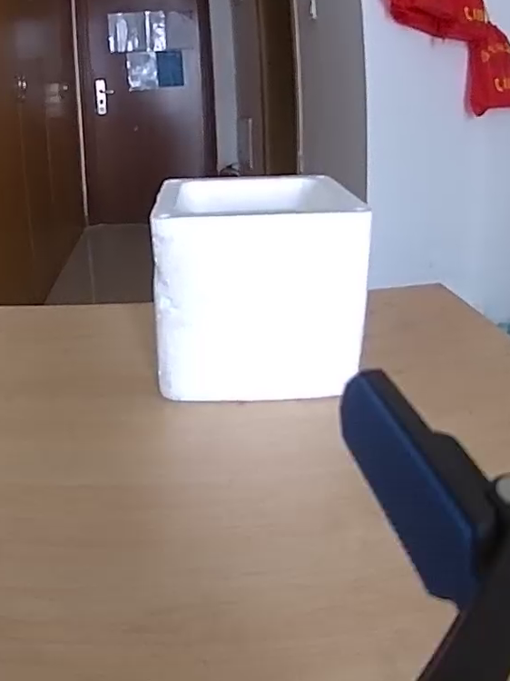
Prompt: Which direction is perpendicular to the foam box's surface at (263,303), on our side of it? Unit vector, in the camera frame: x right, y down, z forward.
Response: x=0.08, y=0.45, z=-0.89

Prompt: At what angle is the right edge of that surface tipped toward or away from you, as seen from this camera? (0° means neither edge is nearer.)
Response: away by 6 deg

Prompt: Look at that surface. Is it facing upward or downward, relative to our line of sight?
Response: down

